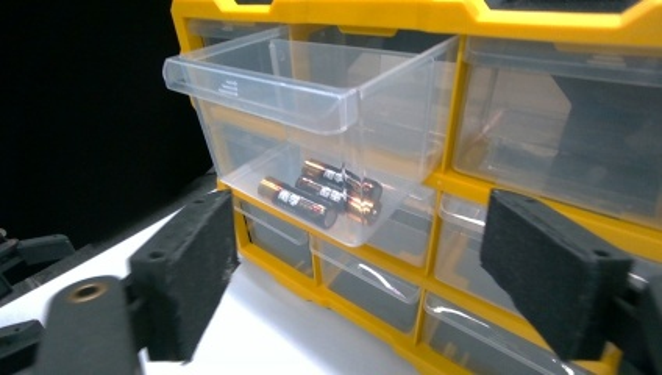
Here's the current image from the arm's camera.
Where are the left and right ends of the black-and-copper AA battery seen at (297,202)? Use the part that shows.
(260,183) and (334,221)
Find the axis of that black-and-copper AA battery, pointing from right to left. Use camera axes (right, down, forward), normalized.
(-0.78, -0.35, 0.51)
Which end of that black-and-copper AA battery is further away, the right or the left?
the left end
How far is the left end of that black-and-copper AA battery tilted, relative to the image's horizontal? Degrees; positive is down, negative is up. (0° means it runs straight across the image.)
-27
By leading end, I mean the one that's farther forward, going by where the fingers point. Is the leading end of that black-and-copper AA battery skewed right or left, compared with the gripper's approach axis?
left
